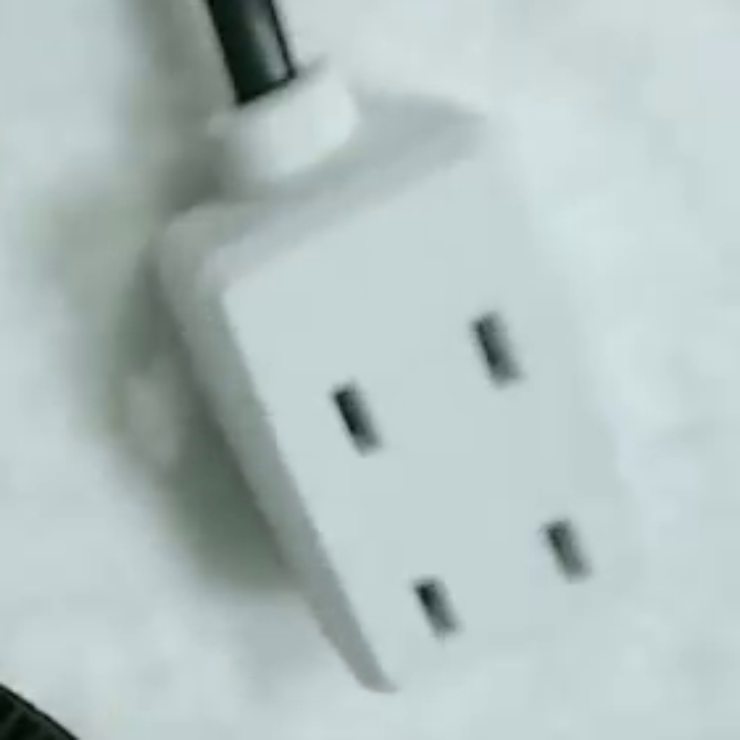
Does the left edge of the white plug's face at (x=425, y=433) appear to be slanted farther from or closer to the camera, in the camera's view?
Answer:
Closer to the camera
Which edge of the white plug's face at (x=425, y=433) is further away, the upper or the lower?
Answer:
The lower edge
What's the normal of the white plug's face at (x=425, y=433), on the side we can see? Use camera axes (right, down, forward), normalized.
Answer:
[0.33, 0.34, -0.88]
